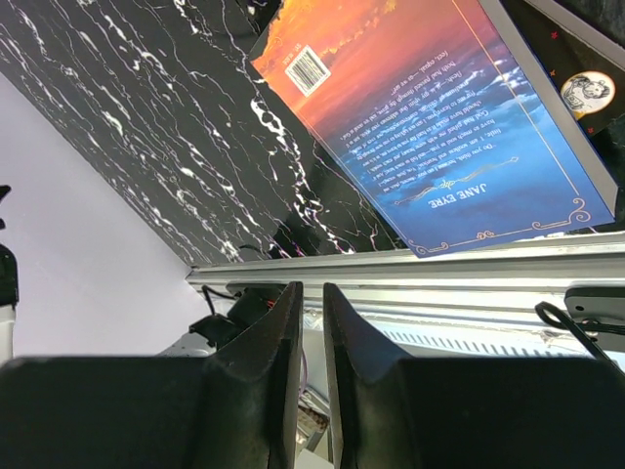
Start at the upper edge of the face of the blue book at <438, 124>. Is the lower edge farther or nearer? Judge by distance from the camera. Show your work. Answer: Normal (right, down, forward): (-0.54, 0.67, -0.50)
Result: Farther
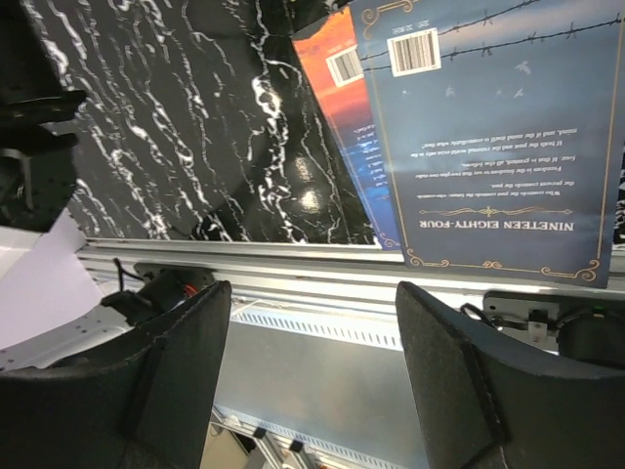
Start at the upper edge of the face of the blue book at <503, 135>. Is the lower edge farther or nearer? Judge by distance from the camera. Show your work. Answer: Normal (right, down, forward): (-0.46, 0.55, -0.70)
Result: Farther
